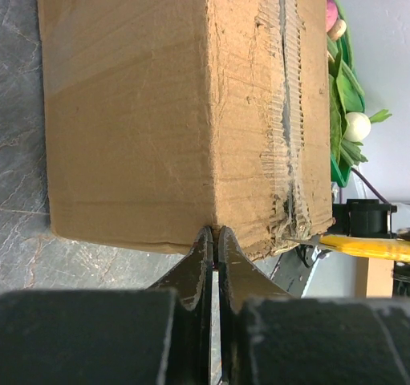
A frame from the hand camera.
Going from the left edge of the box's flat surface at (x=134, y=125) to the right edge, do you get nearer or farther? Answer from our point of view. nearer
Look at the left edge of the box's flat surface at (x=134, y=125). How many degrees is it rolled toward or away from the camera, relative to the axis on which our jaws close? 38 deg away from the camera
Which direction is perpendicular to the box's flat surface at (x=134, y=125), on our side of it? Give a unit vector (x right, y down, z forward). [-0.66, 0.10, -0.75]
